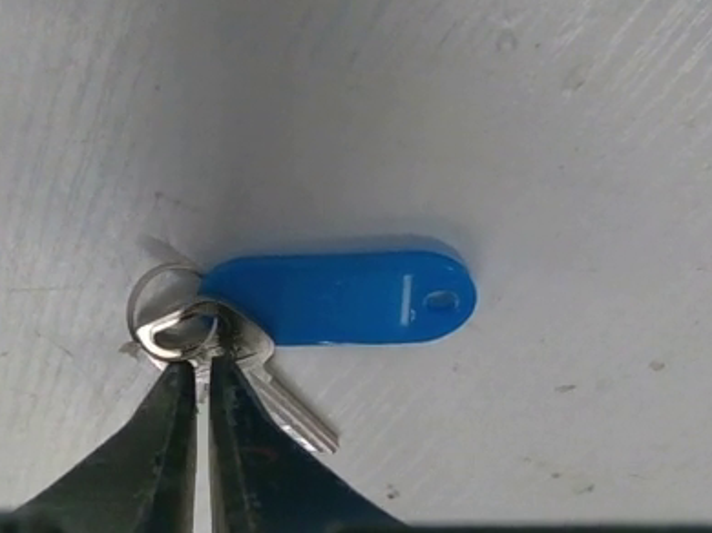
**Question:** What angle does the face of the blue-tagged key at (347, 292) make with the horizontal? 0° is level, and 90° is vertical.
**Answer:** 4°.

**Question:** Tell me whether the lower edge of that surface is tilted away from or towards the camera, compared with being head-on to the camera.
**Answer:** Away.

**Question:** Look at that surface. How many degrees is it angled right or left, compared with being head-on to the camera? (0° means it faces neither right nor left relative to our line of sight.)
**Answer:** 2° right.

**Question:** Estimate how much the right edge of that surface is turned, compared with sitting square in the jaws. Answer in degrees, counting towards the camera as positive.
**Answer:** 7

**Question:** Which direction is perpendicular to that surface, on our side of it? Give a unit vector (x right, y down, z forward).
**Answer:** x=0.03, y=0.58, z=-0.82

